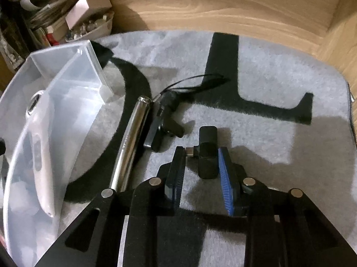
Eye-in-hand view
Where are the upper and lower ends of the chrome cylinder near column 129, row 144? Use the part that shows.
column 147, row 96 and column 116, row 192
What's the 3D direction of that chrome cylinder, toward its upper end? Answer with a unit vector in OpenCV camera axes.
x=0.20, y=-0.89, z=0.40
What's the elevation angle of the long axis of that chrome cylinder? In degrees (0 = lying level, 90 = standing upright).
1°
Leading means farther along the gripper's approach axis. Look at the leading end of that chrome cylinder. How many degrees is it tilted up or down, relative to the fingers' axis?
Up by 43°
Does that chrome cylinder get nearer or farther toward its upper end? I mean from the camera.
Farther
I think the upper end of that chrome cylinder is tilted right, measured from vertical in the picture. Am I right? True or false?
True
